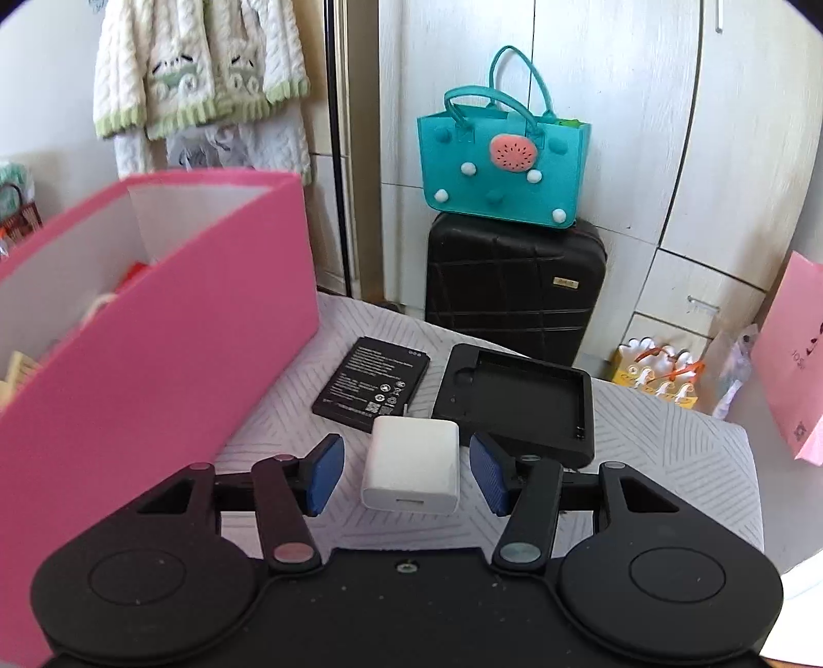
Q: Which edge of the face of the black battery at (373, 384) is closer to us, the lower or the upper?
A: Lower
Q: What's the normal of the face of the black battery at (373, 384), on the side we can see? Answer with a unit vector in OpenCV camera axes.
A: x=0.04, y=-0.74, z=-0.67
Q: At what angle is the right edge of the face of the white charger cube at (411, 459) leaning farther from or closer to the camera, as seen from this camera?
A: 4° farther
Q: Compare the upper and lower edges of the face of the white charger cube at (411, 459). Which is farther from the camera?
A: Upper
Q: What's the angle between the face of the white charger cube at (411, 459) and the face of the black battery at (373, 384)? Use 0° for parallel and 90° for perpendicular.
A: 2°
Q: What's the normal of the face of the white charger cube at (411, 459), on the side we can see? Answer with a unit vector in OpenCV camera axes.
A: x=0.05, y=-0.75, z=-0.66
